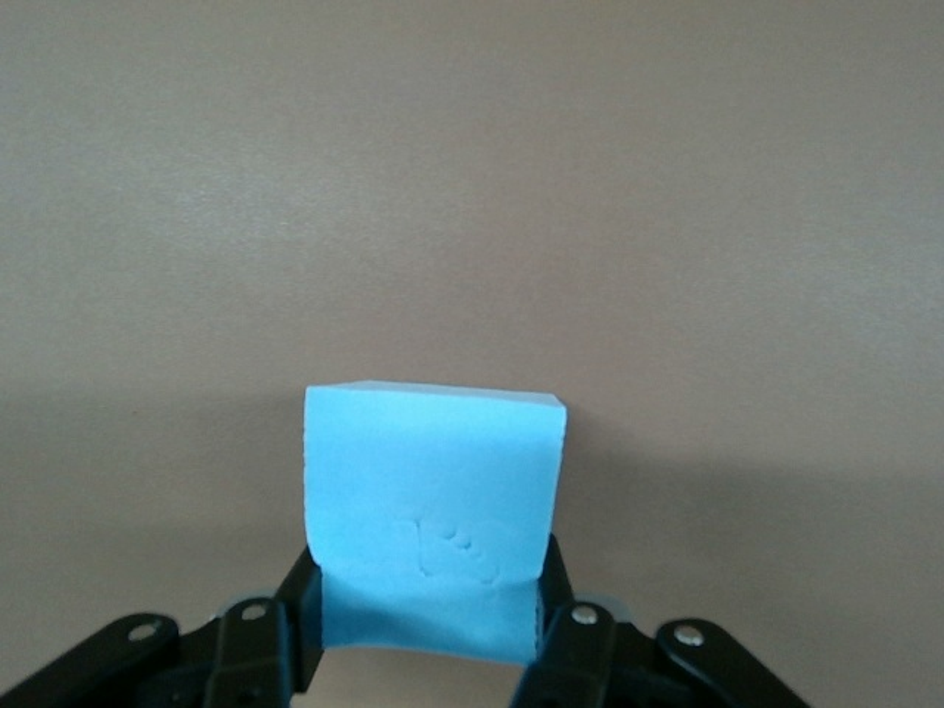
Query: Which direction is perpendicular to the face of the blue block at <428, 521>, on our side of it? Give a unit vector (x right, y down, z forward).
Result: (-0.05, 0.08, -1.00)
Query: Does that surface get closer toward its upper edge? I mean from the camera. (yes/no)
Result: Yes
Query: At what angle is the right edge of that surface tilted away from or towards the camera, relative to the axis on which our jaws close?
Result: 3 degrees towards the camera
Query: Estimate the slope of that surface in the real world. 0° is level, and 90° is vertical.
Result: 5 degrees
